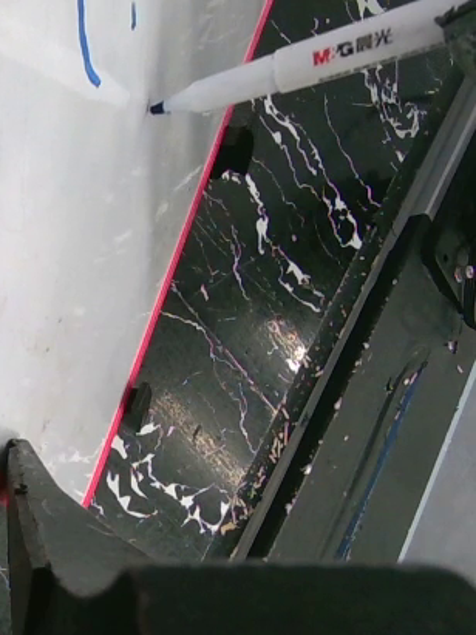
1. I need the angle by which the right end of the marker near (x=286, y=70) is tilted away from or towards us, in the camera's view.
27 degrees towards us.
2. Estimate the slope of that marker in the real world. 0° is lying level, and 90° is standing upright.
79 degrees.
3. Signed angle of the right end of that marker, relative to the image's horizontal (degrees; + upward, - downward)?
17
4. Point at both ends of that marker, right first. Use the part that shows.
(x=460, y=16) and (x=150, y=111)
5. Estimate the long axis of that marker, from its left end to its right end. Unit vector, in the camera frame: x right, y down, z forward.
[0.87, 0.04, -0.50]
